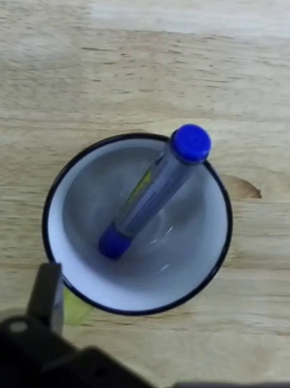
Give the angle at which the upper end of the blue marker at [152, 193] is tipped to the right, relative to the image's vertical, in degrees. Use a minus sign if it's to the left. 38
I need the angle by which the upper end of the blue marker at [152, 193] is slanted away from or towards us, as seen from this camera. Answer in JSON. {"direction": "towards", "degrees": 56}
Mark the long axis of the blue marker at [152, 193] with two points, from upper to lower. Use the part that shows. [203, 129] and [103, 255]
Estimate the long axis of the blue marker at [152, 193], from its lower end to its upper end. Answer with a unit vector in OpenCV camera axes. (0.35, -0.46, -0.82)
